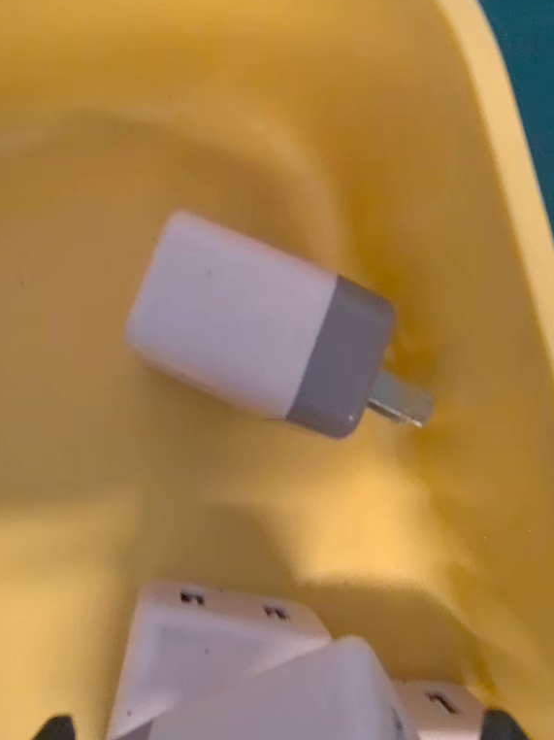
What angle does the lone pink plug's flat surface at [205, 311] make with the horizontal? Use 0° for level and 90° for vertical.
6°.
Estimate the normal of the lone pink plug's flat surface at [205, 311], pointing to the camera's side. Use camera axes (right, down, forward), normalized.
(0.05, 0.06, -1.00)
